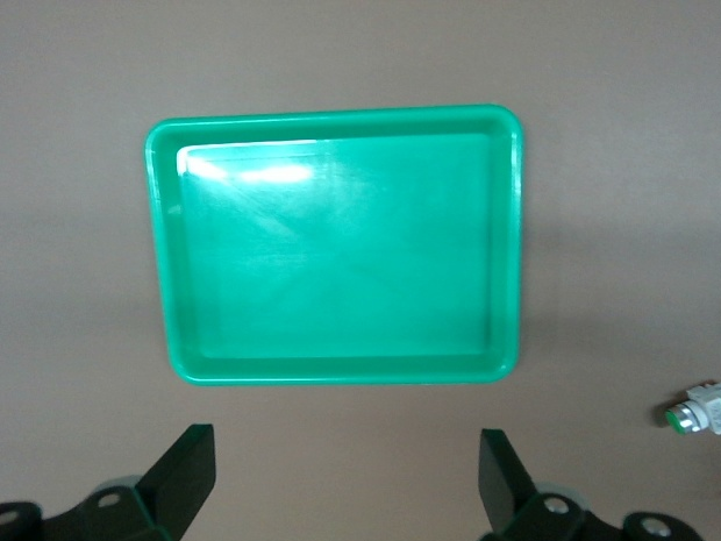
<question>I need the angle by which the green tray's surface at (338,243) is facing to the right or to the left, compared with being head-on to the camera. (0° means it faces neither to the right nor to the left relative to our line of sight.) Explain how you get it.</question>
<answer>Normal (right, down, forward): x=-0.08, y=0.17, z=-0.98
Result: 7° left</answer>
